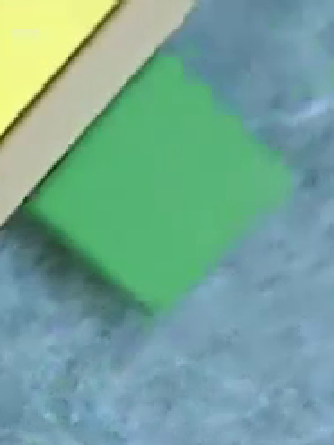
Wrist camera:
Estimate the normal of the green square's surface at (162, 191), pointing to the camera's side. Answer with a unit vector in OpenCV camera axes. (0.34, 0.06, -0.94)
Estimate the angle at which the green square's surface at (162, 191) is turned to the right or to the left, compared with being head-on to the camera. to the right by 19 degrees
